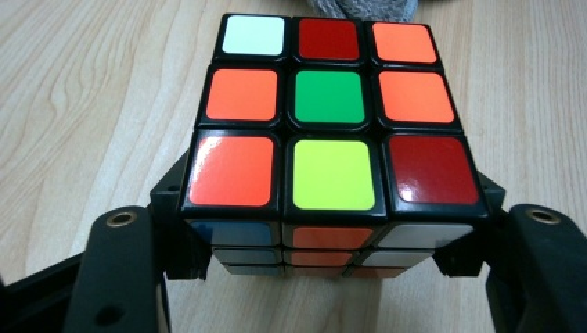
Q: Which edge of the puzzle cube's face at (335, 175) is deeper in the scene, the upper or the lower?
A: upper
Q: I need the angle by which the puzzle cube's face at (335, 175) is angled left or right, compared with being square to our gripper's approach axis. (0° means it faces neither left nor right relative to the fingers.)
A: right by 2 degrees
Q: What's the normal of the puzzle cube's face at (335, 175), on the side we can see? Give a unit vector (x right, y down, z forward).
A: [0.02, -0.46, -0.89]
